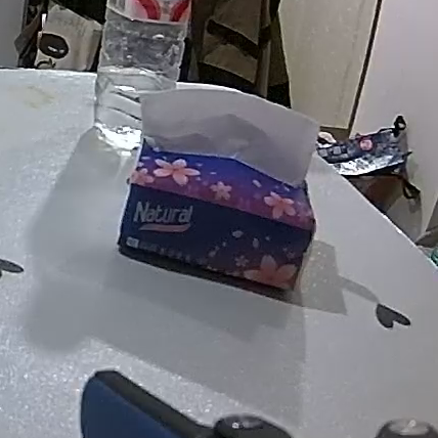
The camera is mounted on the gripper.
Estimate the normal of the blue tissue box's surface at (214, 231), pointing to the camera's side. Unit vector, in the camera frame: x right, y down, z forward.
(-0.03, 0.40, -0.92)

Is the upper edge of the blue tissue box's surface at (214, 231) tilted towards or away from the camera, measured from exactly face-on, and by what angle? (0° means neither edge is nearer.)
24 degrees towards the camera

